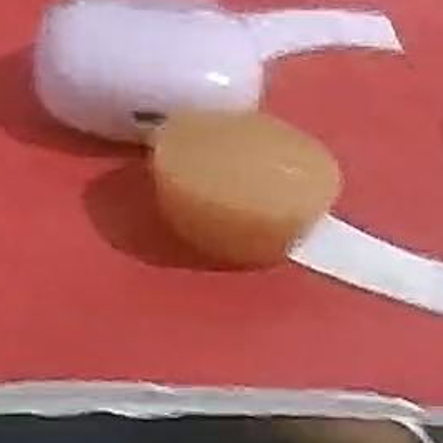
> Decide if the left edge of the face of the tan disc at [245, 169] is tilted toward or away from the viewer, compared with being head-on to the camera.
Toward
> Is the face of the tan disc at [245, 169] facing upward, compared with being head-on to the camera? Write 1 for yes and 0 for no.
1
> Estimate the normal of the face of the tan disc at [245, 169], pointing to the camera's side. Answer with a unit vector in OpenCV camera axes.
[0.24, -0.73, -0.64]
